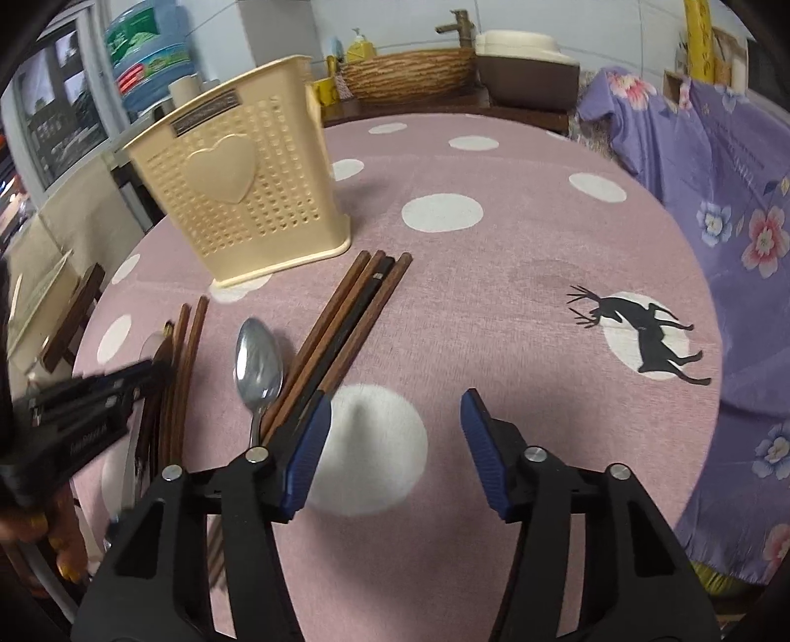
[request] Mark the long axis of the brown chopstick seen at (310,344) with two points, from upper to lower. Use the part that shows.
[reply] (367,251) and (258,440)
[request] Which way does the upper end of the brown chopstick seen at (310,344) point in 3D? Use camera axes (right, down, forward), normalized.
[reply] x=0.34, y=-0.76, z=0.55
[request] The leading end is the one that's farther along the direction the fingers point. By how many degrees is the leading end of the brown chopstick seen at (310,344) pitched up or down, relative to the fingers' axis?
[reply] 39 degrees up
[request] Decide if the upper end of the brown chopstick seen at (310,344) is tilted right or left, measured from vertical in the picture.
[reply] Right
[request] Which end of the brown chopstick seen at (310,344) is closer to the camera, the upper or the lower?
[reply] Lower
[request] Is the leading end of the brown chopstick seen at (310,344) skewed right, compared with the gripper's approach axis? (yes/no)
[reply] Yes
